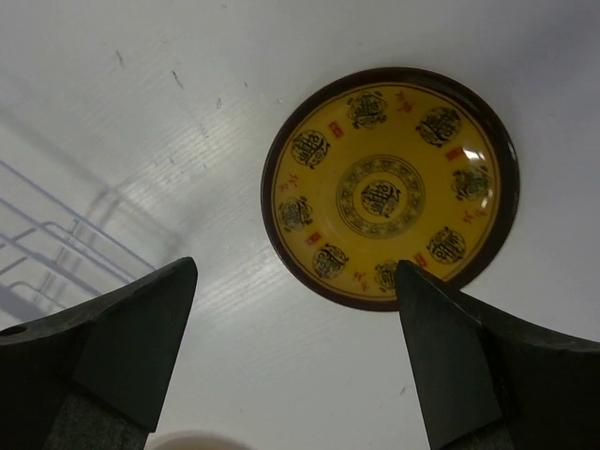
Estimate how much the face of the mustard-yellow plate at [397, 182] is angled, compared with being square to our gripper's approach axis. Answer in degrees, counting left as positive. 6
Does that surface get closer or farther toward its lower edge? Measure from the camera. farther
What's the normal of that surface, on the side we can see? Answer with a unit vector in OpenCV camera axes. (-0.13, 0.36, -0.92)
